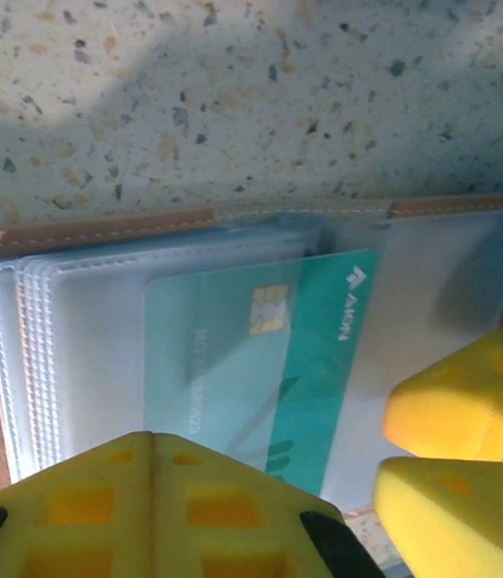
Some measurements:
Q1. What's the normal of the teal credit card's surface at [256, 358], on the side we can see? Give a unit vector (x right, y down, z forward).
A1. x=0.50, y=0.36, z=-0.79

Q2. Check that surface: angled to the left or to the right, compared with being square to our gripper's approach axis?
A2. Right

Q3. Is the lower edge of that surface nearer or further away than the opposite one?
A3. Further away

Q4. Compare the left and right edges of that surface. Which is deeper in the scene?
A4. Right

